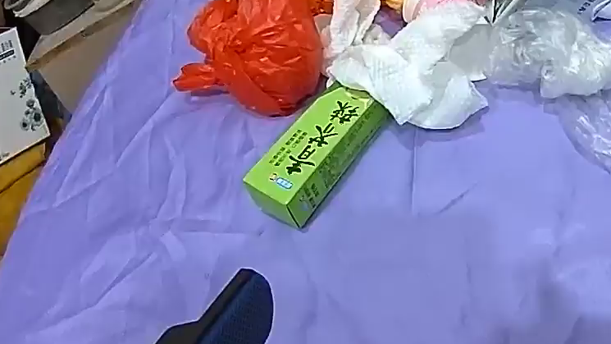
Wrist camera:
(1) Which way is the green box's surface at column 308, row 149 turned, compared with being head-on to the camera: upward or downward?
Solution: up
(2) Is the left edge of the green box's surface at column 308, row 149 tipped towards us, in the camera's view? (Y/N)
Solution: N
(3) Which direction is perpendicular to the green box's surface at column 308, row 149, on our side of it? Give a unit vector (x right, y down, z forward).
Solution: [-0.30, -0.60, -0.74]
